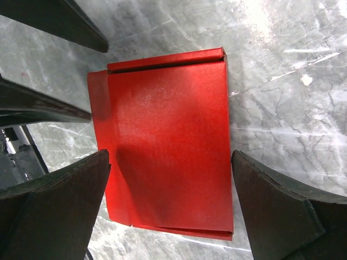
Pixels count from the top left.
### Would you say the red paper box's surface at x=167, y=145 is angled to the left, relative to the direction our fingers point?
yes

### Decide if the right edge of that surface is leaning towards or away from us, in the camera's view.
towards us

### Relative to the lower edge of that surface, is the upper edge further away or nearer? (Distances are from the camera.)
nearer

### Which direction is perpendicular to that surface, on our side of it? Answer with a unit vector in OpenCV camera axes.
x=-0.27, y=0.23, z=-0.93

